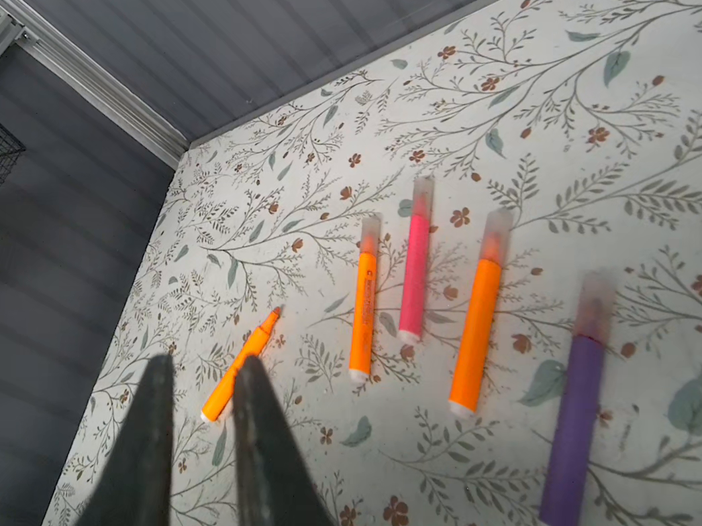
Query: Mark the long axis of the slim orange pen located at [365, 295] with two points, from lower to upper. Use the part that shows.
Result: [358, 383] and [371, 216]
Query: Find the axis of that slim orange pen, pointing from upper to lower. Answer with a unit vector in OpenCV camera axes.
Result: (-0.13, 0.89, -0.44)
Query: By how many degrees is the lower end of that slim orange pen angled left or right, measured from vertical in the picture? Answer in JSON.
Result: {"direction": "left", "degrees": 5}
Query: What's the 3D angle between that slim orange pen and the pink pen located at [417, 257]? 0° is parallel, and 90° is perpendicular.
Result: 5 degrees
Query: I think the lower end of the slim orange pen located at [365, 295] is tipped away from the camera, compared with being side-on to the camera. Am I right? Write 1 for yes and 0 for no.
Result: 0
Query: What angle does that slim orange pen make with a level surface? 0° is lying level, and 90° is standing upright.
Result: 1 degree
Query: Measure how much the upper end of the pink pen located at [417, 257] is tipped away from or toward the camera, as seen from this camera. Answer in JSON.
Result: {"direction": "away", "degrees": 26}
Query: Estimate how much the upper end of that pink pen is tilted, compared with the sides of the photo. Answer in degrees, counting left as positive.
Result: -5
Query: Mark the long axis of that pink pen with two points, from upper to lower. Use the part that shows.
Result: [424, 176] and [409, 344]
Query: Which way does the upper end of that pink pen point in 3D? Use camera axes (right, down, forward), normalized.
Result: (0.20, -0.90, 0.40)
